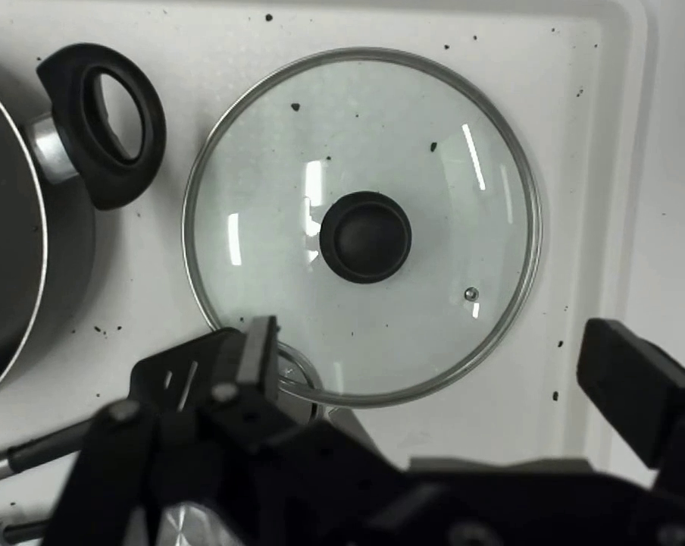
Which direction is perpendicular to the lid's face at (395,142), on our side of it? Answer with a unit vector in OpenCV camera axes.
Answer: (0.04, 0.12, -0.99)
